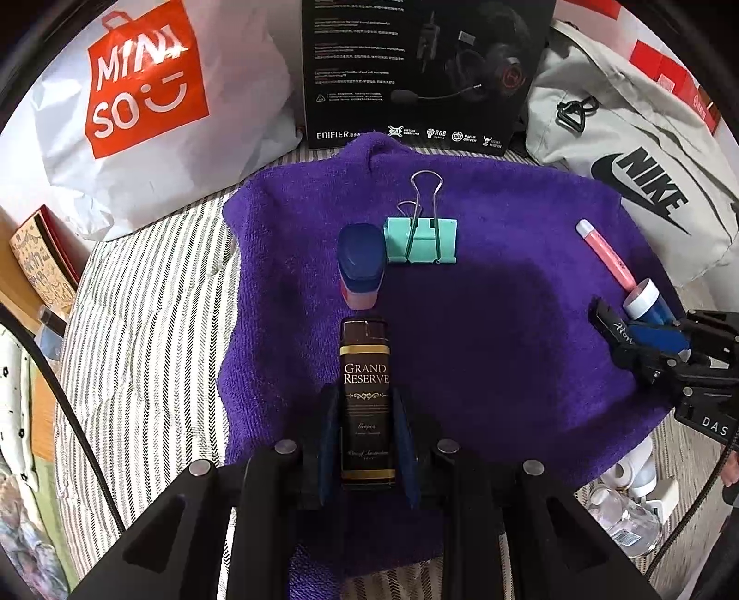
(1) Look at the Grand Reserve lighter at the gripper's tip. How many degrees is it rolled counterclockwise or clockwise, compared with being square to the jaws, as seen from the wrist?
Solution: Counterclockwise by 6 degrees.
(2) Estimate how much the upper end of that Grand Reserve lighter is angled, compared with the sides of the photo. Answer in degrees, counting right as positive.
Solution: -4
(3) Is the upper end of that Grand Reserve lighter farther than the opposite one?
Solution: Yes.
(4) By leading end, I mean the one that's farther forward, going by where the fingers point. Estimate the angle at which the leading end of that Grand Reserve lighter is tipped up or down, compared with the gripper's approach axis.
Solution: Up by 50 degrees.
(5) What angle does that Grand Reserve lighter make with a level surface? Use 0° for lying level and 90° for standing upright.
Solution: 1 degree.
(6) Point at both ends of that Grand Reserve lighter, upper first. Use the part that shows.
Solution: <359, 315> and <373, 488>
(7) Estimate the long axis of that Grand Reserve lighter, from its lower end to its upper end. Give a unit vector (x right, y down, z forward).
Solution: (-0.08, -0.87, 0.49)
